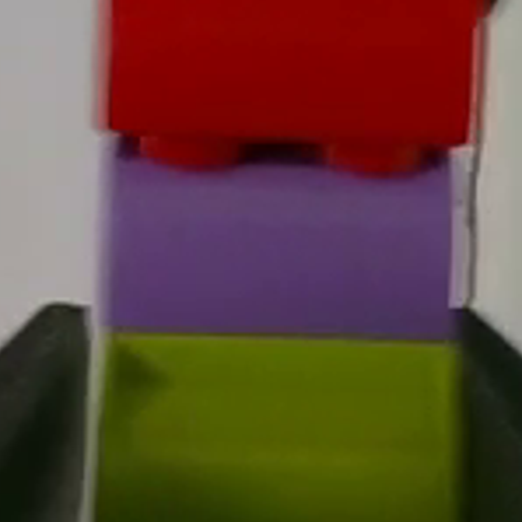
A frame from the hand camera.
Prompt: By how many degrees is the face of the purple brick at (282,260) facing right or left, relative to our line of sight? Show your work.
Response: Normal (right, down, forward): (0.00, 0.37, -0.93)
Result: 1 degree right

